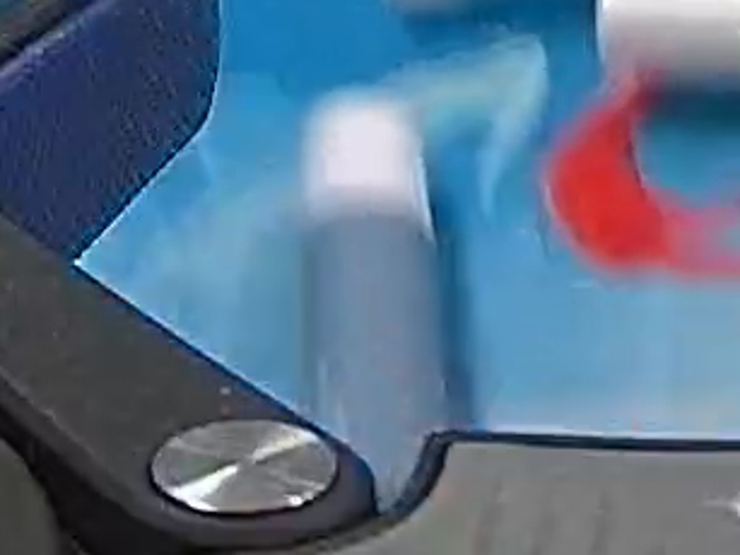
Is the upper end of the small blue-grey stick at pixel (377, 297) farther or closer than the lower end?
Farther.
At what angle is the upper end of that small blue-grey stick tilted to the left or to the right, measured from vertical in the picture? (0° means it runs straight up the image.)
6 degrees left.
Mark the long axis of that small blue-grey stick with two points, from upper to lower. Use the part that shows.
(356, 92) and (402, 502)
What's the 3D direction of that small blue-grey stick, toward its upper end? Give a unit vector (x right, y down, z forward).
[-0.06, -0.70, 0.71]
